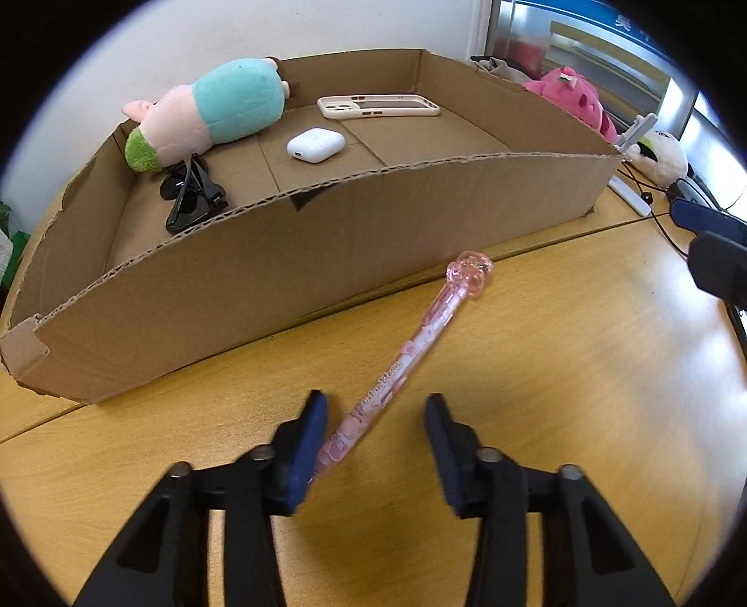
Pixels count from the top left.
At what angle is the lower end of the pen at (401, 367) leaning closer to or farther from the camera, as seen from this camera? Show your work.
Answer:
Ends: lower (312, 477); upper (483, 252)
Axis, upper to lower (right, down, forward): x=-0.61, y=0.69, z=-0.40
Result: 22° closer to the camera
